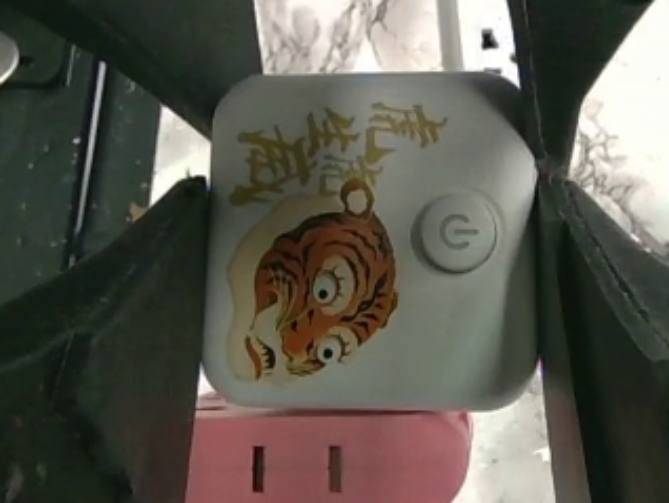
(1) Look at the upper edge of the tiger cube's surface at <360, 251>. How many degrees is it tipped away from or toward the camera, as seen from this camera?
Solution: away by 4 degrees
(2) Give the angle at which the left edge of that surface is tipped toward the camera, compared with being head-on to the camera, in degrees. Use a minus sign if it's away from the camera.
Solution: -8
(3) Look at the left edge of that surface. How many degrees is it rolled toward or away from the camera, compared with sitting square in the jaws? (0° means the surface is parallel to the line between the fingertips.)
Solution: away by 3 degrees
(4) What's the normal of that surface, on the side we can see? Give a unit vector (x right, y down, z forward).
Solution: x=-0.17, y=-0.08, z=-0.98
